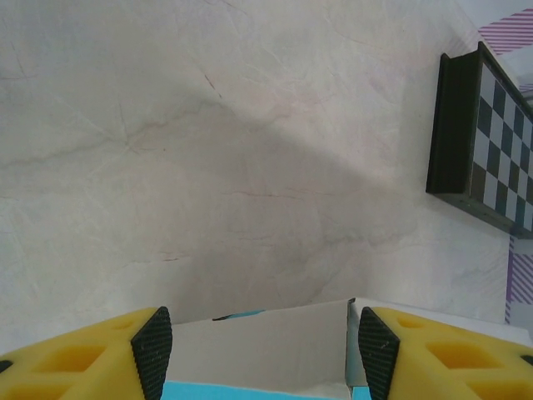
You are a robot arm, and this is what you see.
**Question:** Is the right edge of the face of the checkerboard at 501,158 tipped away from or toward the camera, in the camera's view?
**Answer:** Away

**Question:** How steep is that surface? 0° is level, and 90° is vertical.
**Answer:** 1°

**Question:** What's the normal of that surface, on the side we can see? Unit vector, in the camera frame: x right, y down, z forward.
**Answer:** x=0.61, y=0.01, z=-0.79

